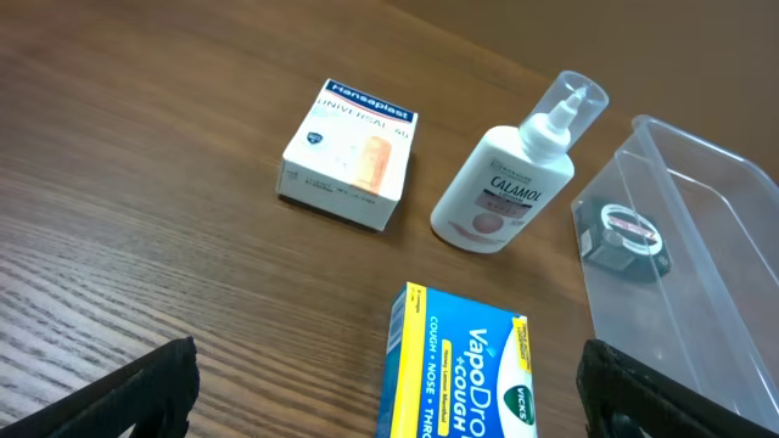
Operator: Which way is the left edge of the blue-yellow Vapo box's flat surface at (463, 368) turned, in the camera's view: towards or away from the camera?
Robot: Towards
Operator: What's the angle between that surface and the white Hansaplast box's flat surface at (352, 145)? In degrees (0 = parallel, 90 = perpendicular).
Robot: 3 deg
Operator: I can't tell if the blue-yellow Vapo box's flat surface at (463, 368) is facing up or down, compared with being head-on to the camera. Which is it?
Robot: Up
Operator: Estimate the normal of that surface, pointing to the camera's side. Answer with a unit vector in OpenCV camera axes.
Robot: [0.29, -0.64, -0.71]
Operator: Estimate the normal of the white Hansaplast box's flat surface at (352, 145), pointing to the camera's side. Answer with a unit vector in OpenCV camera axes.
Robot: [0.31, -0.60, -0.74]
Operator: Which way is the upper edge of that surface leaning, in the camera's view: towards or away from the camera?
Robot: Away
